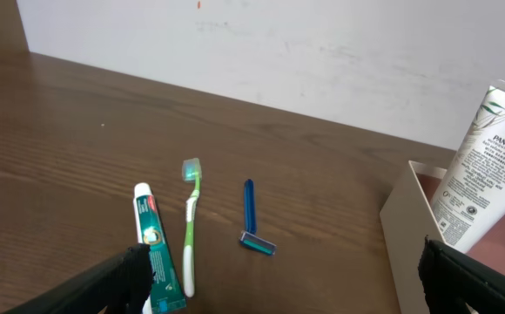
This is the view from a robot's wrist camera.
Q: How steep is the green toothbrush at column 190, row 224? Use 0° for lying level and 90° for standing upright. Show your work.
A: Ends: upper column 195, row 158; lower column 185, row 297
Axis, lower to upper (right, down, forward): [-0.12, -0.57, 0.81]
Up: [0.15, -0.82, -0.55]
Result: 0 deg
